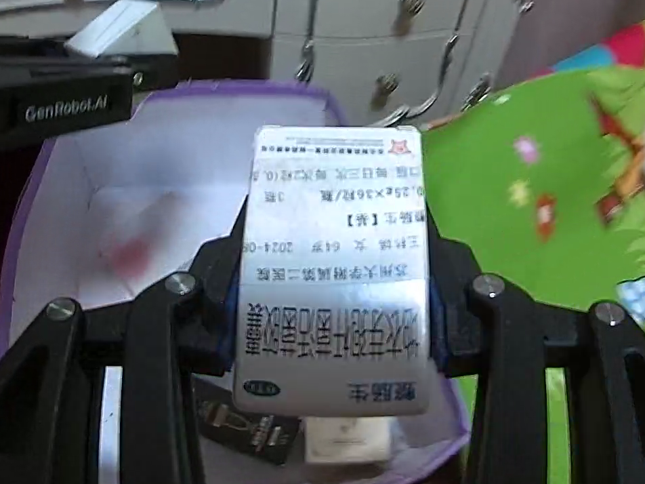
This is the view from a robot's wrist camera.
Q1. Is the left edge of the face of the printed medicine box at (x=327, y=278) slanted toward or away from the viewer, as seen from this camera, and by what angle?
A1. 2° away from the viewer

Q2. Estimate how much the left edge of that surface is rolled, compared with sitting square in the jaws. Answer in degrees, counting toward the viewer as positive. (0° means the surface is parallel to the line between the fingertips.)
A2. -1

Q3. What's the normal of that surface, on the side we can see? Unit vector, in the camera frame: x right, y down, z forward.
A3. (-0.04, -0.22, -0.98)

